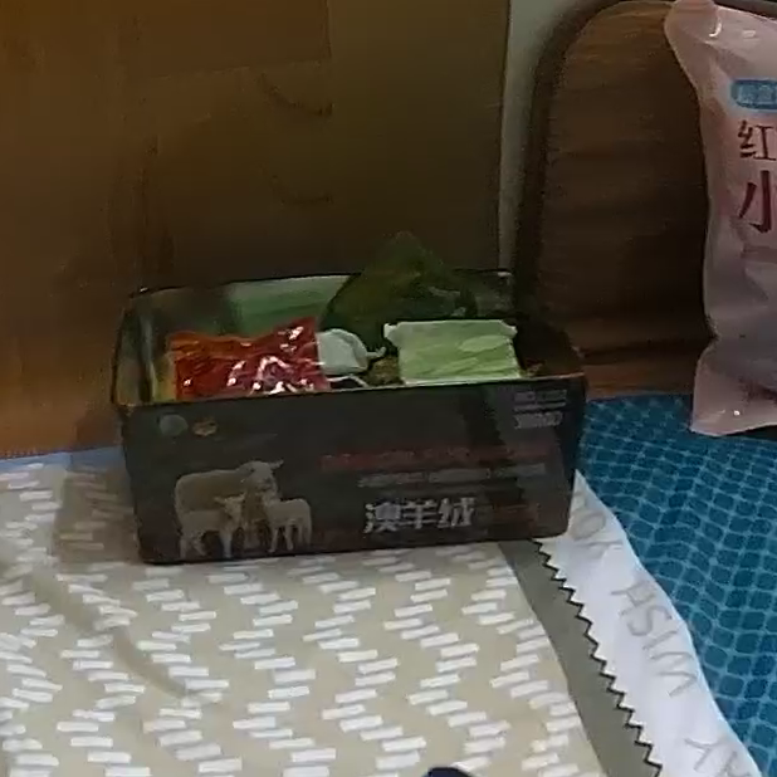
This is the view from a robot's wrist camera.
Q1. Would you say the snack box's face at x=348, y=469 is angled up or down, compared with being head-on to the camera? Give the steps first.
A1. Normal (right, down, forward): (0.17, 0.47, -0.87)
Result: Down.

